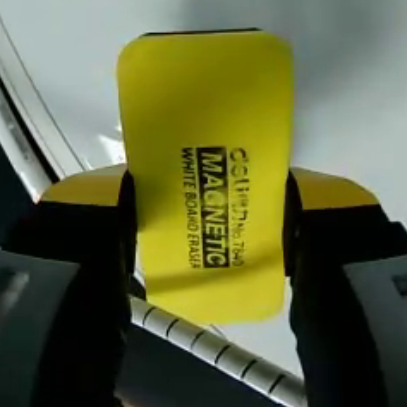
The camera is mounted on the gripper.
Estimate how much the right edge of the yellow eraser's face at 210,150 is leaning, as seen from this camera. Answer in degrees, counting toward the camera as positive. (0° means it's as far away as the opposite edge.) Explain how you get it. Normal (right, down, forward): (0.01, 0.45, -0.89)
Result: -2
